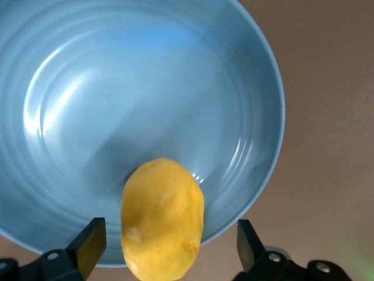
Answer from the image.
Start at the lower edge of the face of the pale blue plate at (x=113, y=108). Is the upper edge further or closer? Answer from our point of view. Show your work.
Normal (right, down, forward): x=0.19, y=0.40, z=-0.90
Result: Closer

